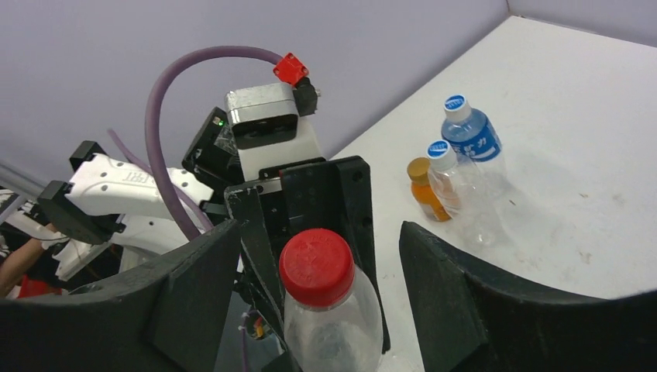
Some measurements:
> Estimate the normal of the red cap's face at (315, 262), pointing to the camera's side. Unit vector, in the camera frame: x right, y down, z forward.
(-0.08, -0.51, -0.86)
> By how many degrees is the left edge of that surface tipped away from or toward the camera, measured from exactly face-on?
Away by 7 degrees
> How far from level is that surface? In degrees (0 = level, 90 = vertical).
29 degrees
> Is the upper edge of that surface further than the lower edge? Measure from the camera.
Yes
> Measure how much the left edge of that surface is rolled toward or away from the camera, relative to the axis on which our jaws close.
Away by 5 degrees
